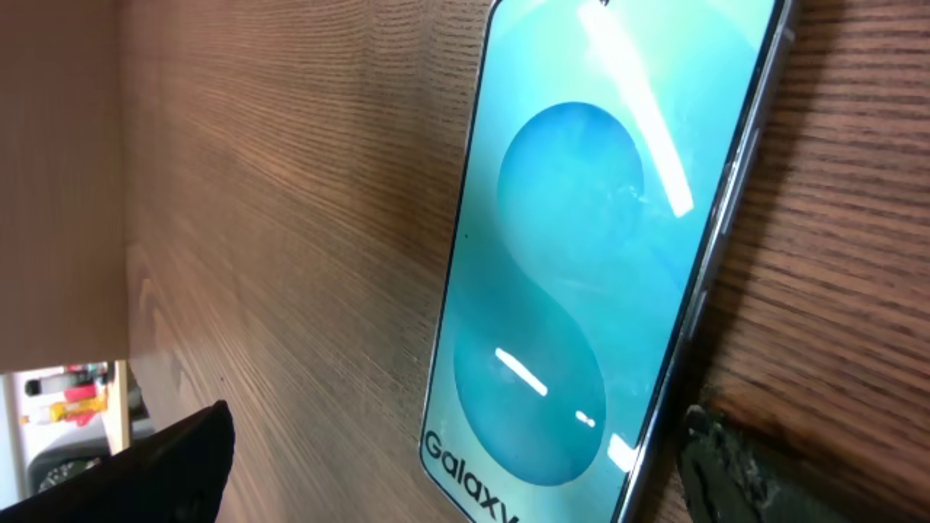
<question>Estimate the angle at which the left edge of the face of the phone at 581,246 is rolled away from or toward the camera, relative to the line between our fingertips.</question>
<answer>away by 48 degrees</answer>
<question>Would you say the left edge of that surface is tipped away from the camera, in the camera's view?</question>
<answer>yes</answer>
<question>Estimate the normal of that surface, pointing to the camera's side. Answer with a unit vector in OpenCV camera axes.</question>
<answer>x=-0.74, y=0.08, z=-0.67</answer>
